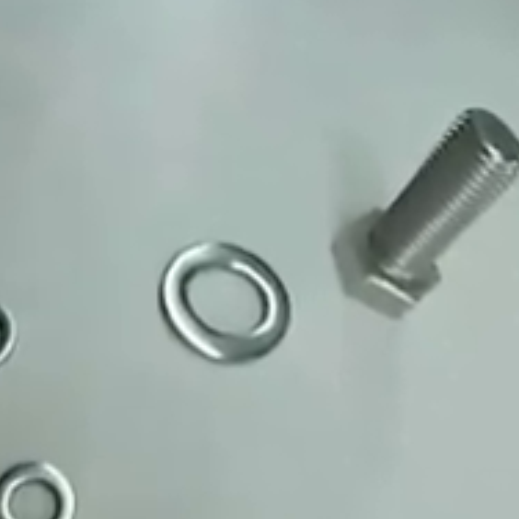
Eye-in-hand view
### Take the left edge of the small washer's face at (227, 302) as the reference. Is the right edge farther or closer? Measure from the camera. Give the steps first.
Normal (right, down, forward): [0.32, -0.55, -0.77]
Result: farther

